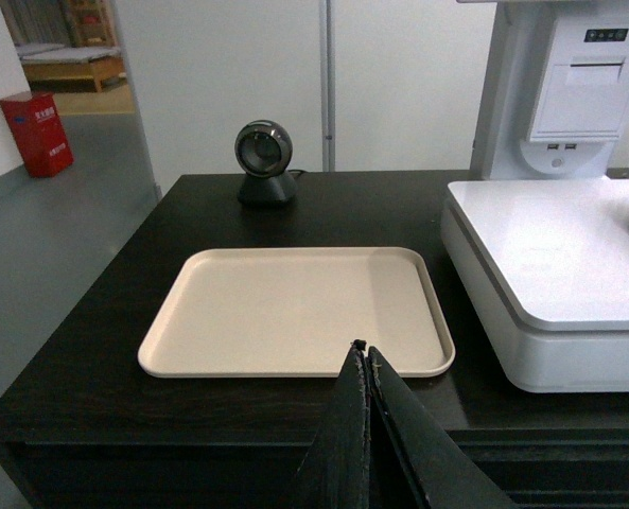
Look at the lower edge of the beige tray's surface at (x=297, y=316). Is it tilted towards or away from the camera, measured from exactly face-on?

towards

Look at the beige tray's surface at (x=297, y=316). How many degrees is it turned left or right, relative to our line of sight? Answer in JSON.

{"direction": "left", "degrees": 7}

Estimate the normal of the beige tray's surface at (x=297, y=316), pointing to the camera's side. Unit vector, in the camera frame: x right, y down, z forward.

x=-0.05, y=-0.85, z=-0.52

